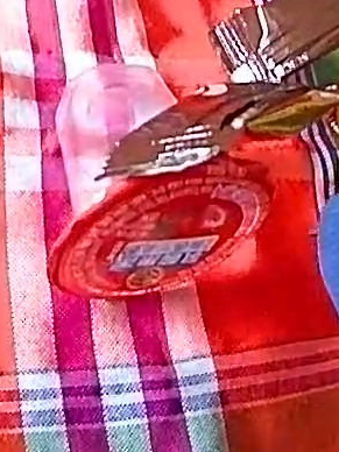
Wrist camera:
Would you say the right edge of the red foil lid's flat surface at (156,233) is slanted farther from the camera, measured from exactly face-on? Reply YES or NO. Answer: YES
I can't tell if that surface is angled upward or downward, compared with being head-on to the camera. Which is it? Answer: Downward
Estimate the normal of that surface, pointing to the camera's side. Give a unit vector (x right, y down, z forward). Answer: [0.35, 0.80, -0.48]
